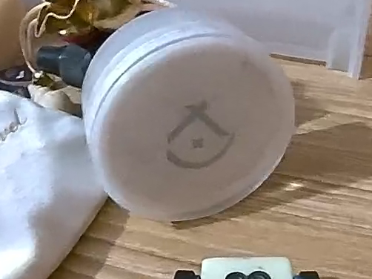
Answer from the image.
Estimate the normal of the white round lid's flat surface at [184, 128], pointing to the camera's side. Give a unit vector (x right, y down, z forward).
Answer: [0.31, 0.48, -0.82]
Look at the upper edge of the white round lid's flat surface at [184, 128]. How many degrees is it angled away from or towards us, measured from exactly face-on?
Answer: Towards by 29°
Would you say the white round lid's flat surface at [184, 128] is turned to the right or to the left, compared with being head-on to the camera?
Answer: Right
